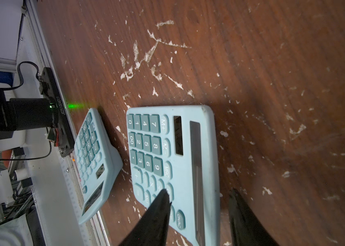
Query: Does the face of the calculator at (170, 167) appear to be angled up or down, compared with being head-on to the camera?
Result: Down
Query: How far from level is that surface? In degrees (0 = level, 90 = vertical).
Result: 8°
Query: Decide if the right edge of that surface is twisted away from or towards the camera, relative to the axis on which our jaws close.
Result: Towards the camera
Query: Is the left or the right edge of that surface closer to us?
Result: The right edge
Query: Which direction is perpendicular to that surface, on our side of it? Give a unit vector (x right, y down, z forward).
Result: x=-0.76, y=0.12, z=-0.64
